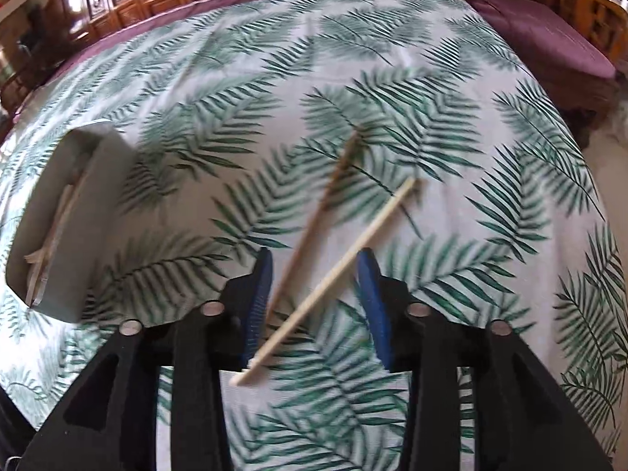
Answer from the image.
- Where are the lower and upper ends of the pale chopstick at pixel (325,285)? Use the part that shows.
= (231,385) and (412,176)
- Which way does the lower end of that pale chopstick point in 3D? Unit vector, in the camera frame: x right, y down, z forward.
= (-0.65, 0.72, -0.25)
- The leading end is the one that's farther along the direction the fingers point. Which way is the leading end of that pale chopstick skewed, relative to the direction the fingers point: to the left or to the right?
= Right
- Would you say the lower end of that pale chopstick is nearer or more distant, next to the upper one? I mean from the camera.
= Nearer
